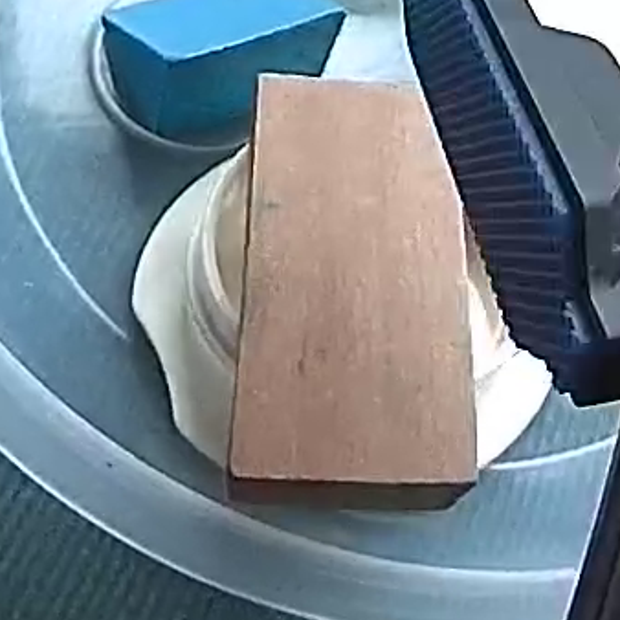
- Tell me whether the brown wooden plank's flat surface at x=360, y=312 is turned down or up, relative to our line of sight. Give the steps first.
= Normal (right, down, forward): (0.19, -0.40, -0.90)
Result: Up
